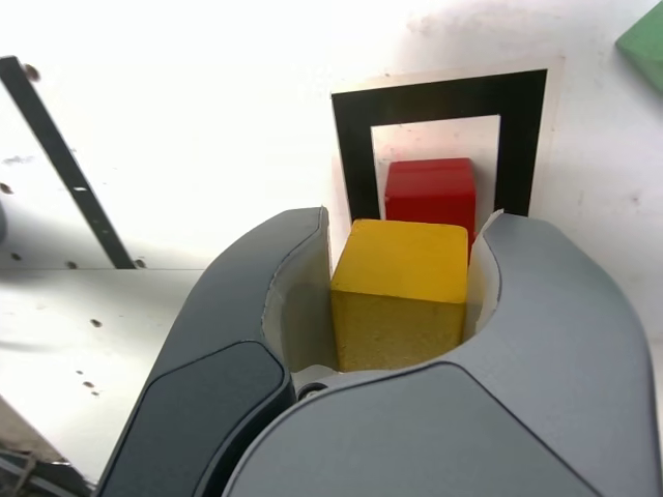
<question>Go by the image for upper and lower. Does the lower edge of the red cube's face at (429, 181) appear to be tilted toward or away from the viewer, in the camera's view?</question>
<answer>toward</answer>
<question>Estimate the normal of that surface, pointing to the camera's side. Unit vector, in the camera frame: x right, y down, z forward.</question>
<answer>[-0.13, -0.81, -0.57]</answer>
